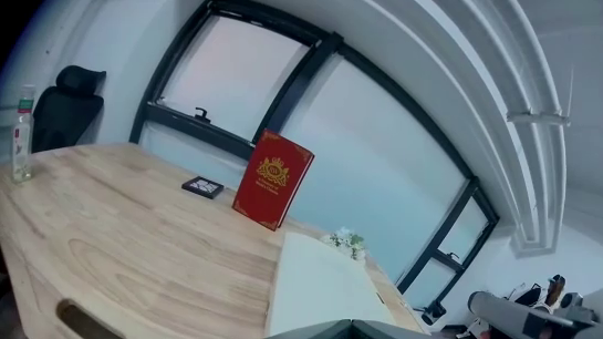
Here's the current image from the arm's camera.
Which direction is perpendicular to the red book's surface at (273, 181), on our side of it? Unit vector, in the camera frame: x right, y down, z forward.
x=-0.23, y=-0.11, z=-0.97

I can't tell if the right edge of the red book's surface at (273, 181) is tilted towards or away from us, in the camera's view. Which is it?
Towards us

